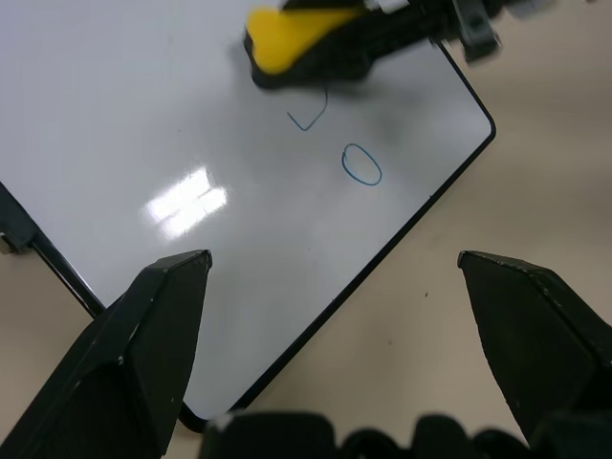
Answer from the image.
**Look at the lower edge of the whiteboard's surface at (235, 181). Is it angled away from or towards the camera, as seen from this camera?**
Towards

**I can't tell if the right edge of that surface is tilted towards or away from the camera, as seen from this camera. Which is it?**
Away

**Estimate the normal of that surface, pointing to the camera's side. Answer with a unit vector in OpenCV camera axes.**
x=0.47, y=-0.24, z=-0.85

